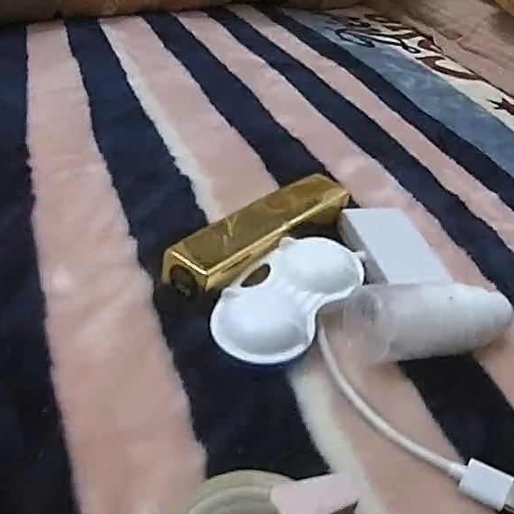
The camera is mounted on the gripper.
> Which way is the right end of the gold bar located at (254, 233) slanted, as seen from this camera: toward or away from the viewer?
Away
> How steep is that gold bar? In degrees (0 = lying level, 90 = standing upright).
0 deg
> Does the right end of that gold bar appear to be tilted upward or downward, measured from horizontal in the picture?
Up
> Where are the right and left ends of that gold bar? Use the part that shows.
(344, 183) and (165, 286)
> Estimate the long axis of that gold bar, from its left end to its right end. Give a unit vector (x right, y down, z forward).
(0.62, -0.39, 0.68)
